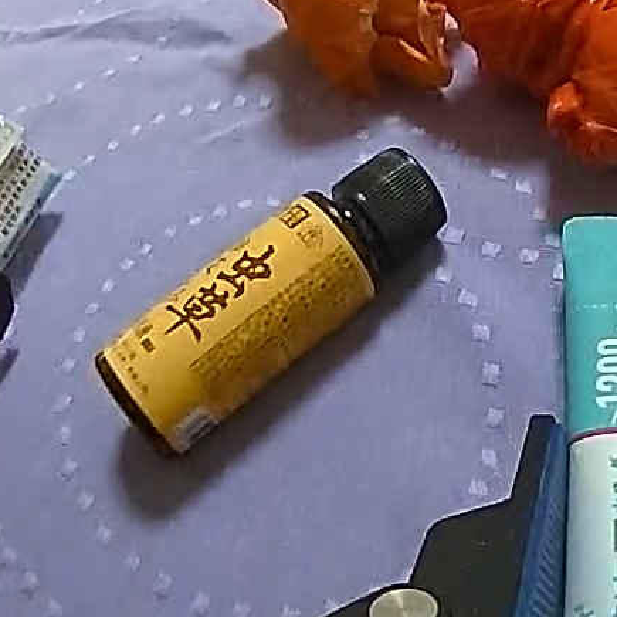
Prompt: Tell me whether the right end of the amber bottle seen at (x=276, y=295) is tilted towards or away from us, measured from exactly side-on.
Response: away from us

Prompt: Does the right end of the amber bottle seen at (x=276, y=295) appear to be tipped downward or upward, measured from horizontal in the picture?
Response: upward

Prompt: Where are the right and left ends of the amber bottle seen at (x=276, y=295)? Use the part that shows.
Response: (x=433, y=180) and (x=124, y=414)

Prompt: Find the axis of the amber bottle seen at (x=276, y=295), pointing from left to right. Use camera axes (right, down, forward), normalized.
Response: x=0.79, y=-0.59, z=0.18

